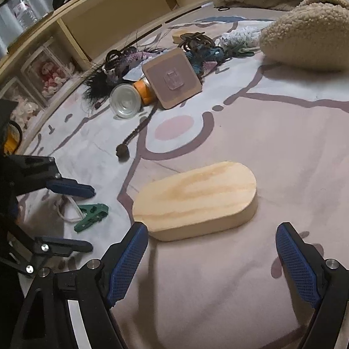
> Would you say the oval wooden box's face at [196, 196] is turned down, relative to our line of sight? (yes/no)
no
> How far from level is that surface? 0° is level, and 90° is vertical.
2 degrees
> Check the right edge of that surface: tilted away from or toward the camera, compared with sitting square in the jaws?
toward
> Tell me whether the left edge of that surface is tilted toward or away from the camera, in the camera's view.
away
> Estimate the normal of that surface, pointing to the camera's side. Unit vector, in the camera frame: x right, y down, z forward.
[-0.40, -0.55, -0.74]
